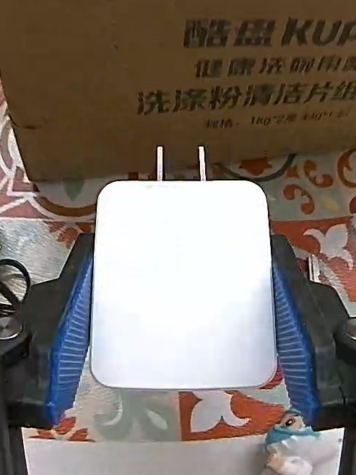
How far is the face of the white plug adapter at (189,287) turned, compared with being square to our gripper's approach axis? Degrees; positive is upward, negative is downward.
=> 45
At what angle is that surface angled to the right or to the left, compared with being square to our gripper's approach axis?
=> 0°
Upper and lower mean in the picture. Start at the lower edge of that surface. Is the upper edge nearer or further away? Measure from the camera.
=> further away
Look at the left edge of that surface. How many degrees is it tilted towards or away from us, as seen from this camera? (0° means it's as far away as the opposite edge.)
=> towards by 2°
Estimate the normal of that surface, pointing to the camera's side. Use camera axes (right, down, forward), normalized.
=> (0.00, -0.28, -0.96)
